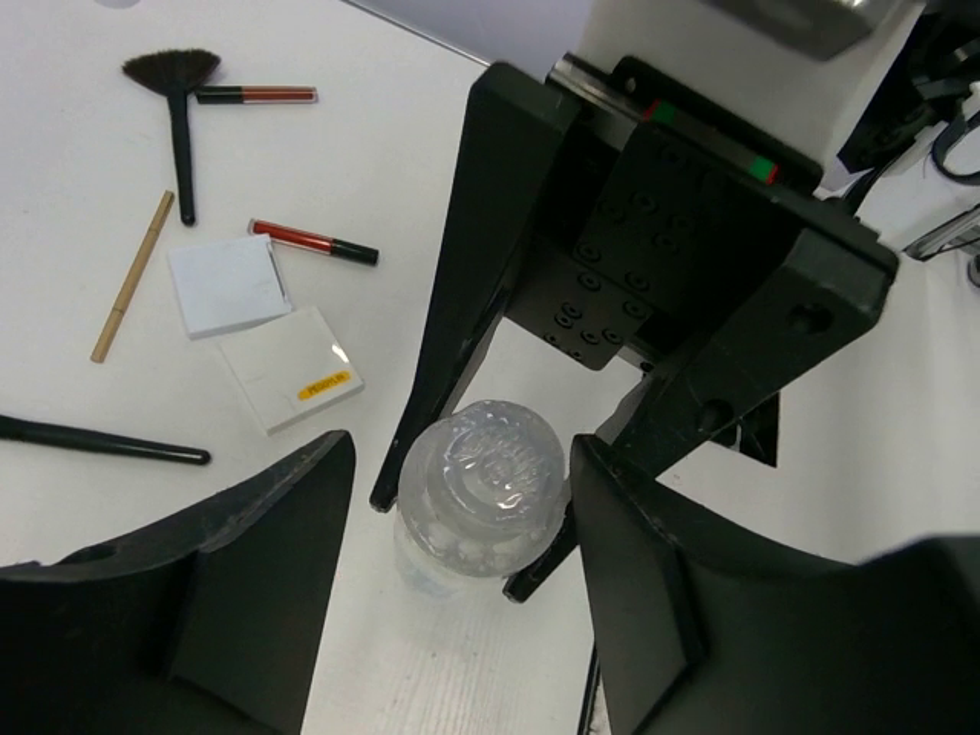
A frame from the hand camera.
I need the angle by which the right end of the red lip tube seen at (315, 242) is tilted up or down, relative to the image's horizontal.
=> Down by 15 degrees.
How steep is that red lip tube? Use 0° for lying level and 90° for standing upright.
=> 2 degrees.
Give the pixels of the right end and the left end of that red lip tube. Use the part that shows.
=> (378, 258) and (248, 225)
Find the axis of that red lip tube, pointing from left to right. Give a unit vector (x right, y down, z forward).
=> x=0.96, y=0.23, z=0.16
